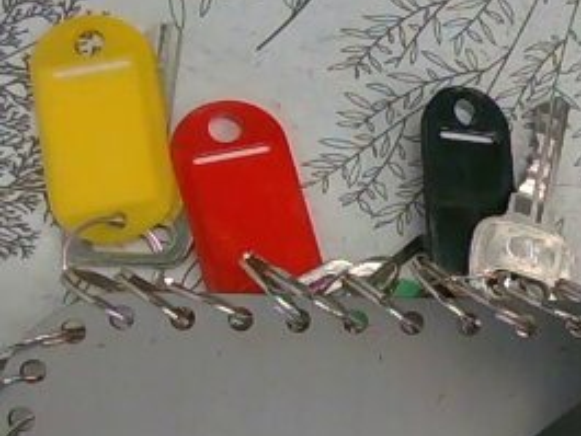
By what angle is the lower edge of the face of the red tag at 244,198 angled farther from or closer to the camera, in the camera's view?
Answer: 18 degrees closer to the camera
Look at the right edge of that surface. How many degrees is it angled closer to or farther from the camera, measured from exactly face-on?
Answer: 7 degrees closer to the camera
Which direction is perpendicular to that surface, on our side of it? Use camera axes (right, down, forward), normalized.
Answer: x=-0.07, y=-0.28, z=-0.96
